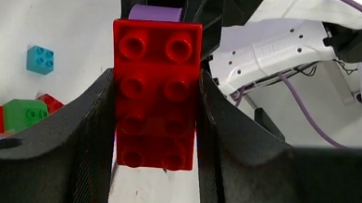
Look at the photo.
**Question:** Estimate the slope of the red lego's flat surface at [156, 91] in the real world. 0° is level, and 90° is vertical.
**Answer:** 72°

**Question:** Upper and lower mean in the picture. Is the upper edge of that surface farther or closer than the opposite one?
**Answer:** Closer

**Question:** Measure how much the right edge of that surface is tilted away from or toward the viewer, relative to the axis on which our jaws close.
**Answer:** Toward the viewer by 1°

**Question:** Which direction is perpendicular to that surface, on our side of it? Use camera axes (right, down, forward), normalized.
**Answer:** [0.00, 0.45, -0.90]

